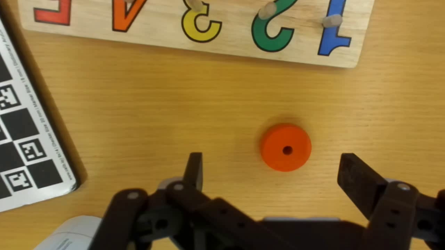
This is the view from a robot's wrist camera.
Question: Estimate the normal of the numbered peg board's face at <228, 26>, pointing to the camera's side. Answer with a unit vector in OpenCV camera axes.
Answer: x=0.01, y=0.29, z=-0.96

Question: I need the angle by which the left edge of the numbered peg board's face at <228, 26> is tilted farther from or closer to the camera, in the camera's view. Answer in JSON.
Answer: {"direction": "closer", "degrees": 2}

